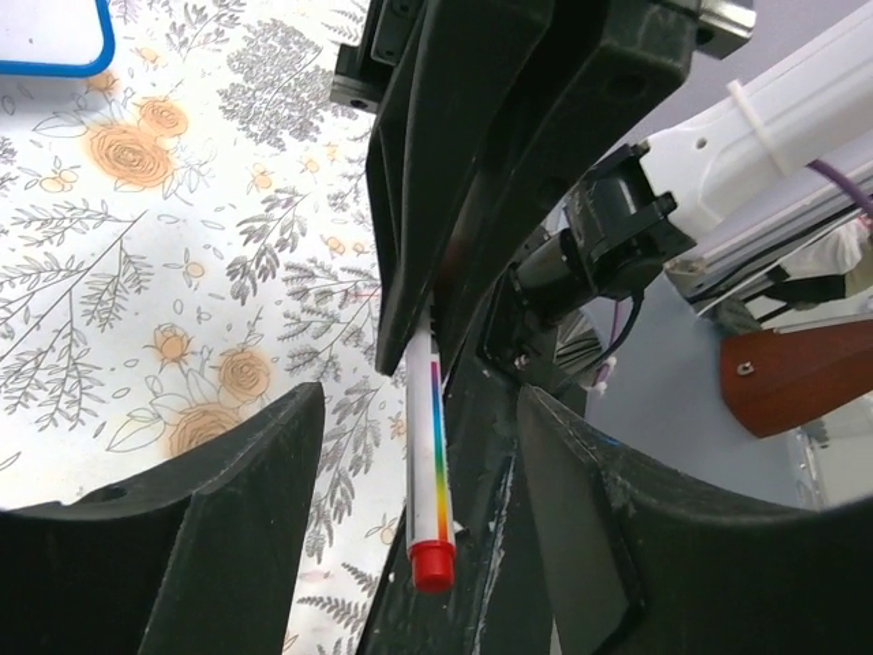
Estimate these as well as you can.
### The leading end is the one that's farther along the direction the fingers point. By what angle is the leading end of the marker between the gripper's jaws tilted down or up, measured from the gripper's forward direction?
Down by 8 degrees.

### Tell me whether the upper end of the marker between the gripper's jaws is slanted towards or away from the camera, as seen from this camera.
Away from the camera.

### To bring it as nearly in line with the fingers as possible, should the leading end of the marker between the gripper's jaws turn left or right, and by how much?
Turn it right by 2 degrees.

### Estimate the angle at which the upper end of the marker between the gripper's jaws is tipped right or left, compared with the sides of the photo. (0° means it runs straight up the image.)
Left by 2 degrees.

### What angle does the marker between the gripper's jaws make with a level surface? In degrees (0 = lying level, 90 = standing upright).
13 degrees.

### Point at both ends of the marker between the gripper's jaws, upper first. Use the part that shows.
x=421, y=303 and x=432, y=593

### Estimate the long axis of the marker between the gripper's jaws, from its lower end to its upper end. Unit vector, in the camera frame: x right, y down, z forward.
(-0.05, -0.66, 0.75)

